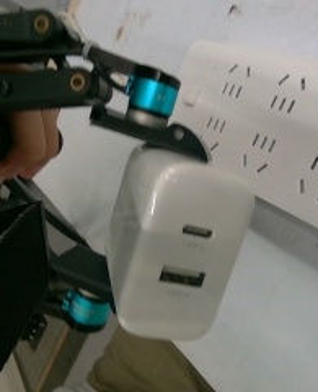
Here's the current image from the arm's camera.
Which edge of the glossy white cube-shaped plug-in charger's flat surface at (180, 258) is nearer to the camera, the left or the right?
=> The left edge.
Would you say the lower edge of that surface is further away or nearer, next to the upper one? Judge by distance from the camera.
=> Further away.
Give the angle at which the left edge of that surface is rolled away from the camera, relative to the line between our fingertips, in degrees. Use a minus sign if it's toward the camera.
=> -8
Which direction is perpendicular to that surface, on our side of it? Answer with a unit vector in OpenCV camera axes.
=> [0.14, 0.22, -0.97]
